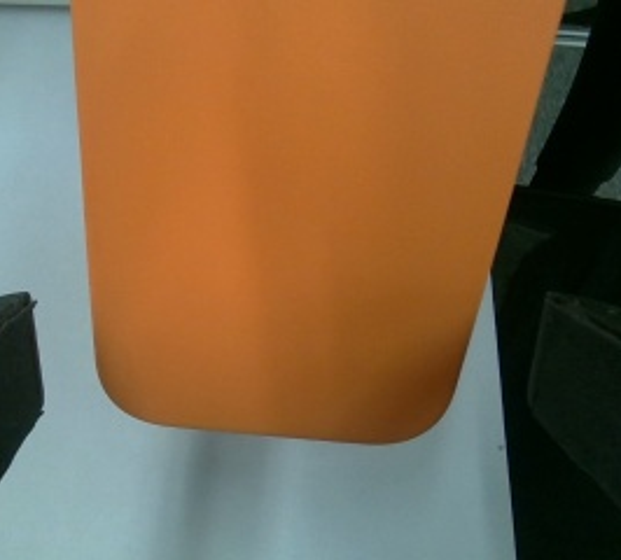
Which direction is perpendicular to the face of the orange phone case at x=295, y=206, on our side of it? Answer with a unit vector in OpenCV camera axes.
x=0.07, y=0.40, z=-0.91

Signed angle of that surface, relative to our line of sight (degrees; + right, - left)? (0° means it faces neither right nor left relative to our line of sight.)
3

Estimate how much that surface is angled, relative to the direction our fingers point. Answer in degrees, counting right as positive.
-4

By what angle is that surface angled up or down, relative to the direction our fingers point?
6 deg down

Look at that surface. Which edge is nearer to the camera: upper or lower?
upper

